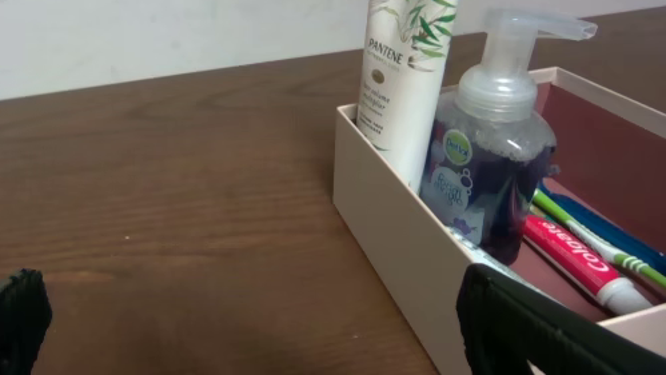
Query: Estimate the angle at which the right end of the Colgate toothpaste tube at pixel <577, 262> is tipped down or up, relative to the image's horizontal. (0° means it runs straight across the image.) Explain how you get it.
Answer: Ends: right <639, 314>; left <525, 218>
Result: 40 degrees down
